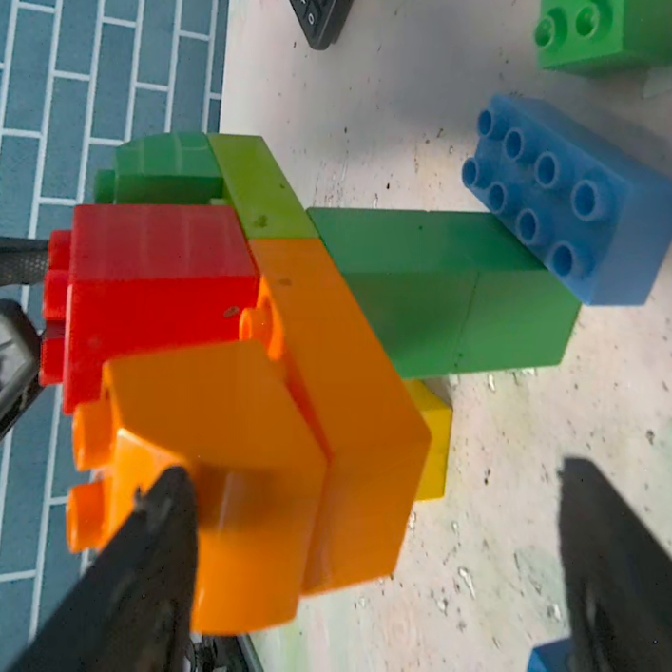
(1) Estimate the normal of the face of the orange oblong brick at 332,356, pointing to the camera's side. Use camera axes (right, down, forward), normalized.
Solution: x=0.17, y=-0.78, z=-0.60
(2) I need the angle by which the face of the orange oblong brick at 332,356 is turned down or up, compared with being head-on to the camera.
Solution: up by 51 degrees
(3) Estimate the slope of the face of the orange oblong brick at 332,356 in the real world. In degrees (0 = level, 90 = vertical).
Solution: 86 degrees
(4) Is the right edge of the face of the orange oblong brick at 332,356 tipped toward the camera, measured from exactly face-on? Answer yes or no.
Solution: no
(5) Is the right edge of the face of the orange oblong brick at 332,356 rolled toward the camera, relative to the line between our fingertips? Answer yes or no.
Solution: no
